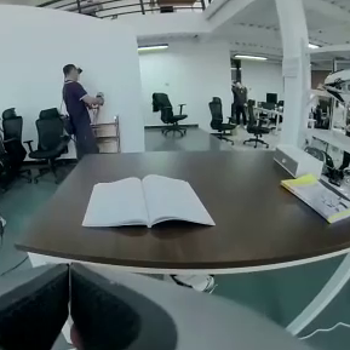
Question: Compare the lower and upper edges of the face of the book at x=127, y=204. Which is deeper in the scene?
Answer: The upper edge

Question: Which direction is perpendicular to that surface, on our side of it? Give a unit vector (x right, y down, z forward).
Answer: [-0.03, -0.91, -0.41]

